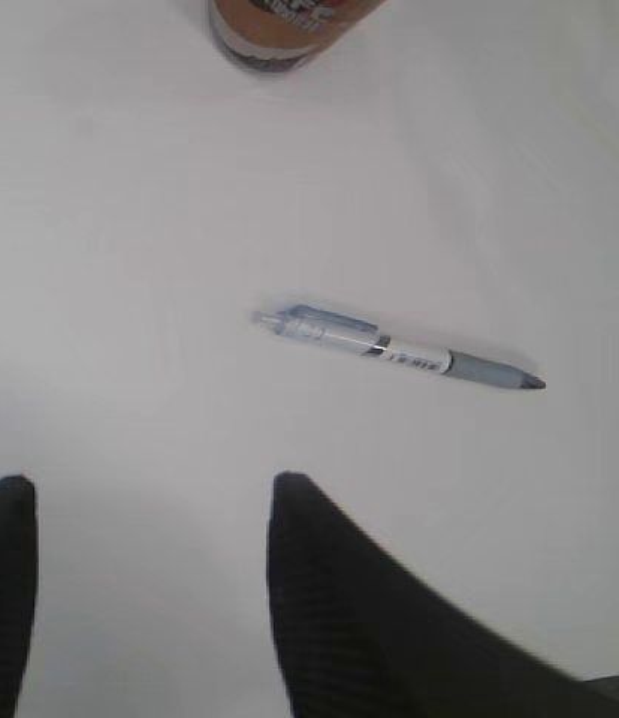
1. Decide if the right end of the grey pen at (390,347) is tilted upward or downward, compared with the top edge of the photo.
down
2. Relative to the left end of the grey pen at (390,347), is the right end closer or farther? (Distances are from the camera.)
farther
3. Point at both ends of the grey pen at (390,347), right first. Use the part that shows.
(544,388) and (255,311)
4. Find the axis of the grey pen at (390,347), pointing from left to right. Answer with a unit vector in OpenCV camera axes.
x=0.87, y=0.23, z=0.44
